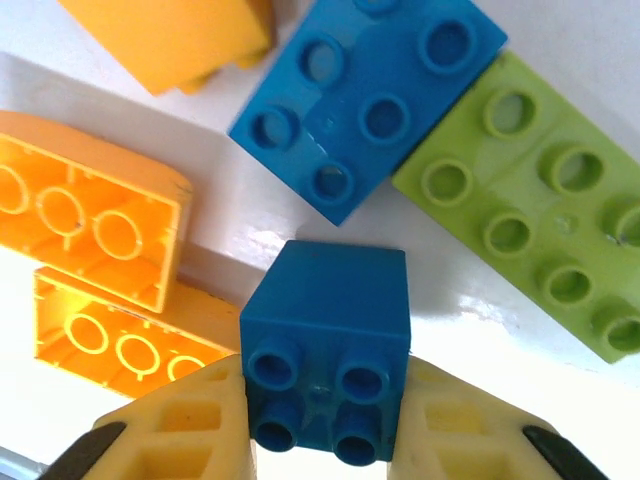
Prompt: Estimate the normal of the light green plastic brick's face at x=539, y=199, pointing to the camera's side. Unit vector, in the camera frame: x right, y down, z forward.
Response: [-0.19, 0.31, -0.93]

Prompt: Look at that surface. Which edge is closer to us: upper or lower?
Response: upper

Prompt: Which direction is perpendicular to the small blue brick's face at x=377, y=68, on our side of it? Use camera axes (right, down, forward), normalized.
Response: [-0.17, 0.34, -0.92]

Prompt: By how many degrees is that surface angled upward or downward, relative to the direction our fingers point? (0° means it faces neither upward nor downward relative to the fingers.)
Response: 6° up

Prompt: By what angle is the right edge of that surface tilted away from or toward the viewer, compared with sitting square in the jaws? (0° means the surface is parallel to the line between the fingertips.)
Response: 10° toward

